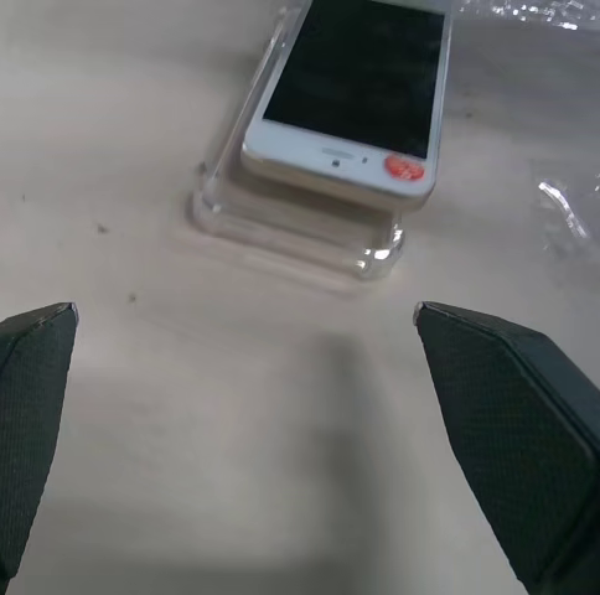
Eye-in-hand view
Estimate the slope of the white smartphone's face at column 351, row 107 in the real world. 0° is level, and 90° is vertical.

3°

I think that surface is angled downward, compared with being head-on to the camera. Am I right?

no

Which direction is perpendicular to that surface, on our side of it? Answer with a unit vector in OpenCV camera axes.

[0.19, -0.53, -0.83]

